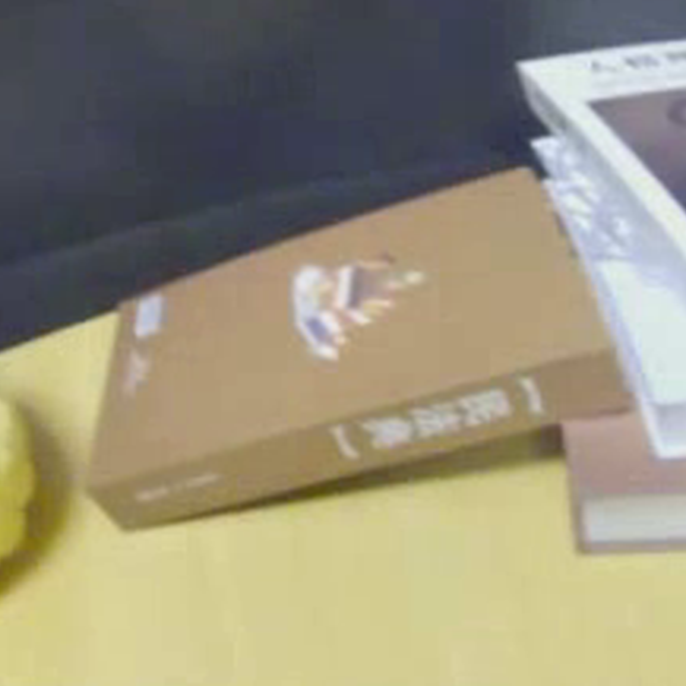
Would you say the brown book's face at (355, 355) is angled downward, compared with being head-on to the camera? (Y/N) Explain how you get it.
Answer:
Normal (right, down, forward): [-0.37, -0.71, -0.60]
Result: N
